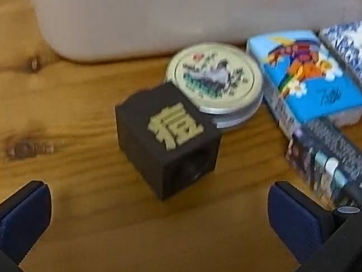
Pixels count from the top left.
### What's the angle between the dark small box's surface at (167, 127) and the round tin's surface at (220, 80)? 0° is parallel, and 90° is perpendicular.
0 degrees.

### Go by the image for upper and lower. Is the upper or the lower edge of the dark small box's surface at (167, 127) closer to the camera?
Lower.

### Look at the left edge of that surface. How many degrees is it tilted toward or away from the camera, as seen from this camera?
Toward by 2 degrees.

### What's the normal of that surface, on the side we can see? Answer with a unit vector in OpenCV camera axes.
[0.05, -0.61, -0.79]

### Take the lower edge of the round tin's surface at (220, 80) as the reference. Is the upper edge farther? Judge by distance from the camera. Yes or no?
Yes.

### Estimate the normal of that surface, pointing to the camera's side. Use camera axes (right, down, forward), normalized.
[0.04, -0.61, -0.79]

